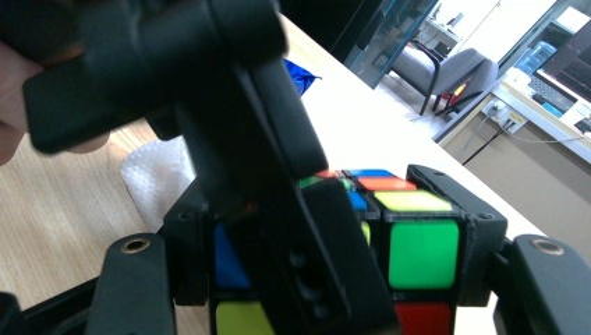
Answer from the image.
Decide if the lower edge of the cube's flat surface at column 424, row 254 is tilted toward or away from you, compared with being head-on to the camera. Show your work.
Normal (right, down, forward): x=0.04, y=0.11, z=-0.99
Result: away from me
